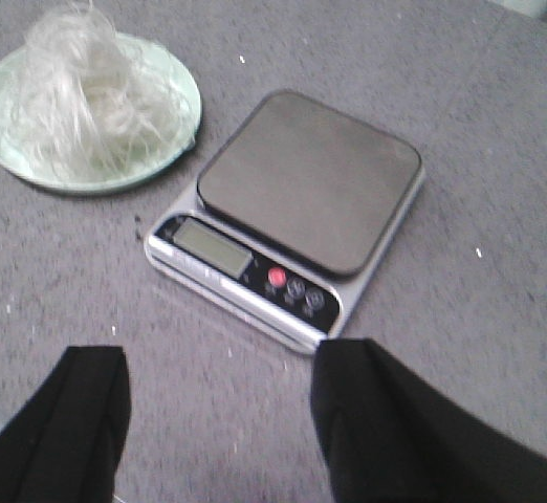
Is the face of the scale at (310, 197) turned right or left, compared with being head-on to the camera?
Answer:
right
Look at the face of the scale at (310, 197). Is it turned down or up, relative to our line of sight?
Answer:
up
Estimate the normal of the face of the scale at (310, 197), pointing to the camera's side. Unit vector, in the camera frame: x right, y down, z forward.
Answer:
x=0.18, y=-0.50, z=-0.85
